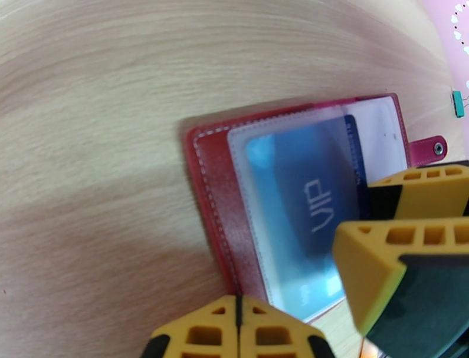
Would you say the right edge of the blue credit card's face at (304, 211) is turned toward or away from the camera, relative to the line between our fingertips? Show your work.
Normal (right, down, forward): [0.36, 0.05, -0.93]
Line between the fingertips: [1.00, 0.00, 0.01]
Result: Away.

